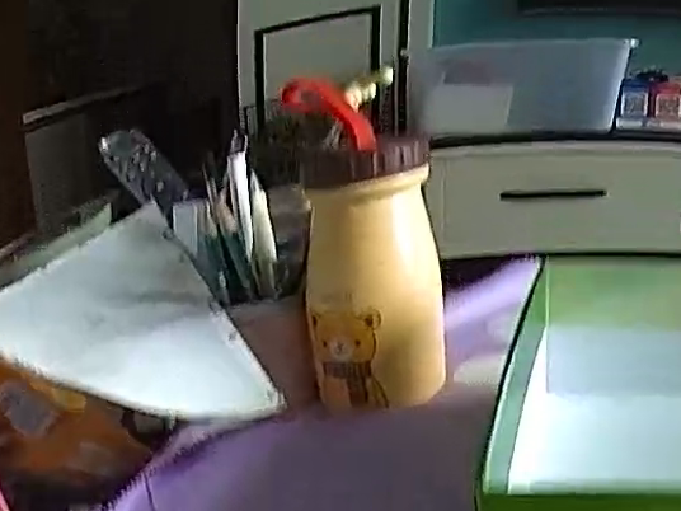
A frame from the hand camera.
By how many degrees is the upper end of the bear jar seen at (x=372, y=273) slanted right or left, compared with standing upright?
2° right
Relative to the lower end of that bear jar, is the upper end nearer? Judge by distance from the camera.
Yep
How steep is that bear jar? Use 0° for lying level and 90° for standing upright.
84°
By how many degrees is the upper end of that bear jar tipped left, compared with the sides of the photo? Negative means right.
3
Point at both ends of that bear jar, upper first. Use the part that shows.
(x=370, y=138) and (x=382, y=410)
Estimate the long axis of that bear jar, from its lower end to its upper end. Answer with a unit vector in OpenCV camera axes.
x=-0.12, y=-0.98, z=-0.15
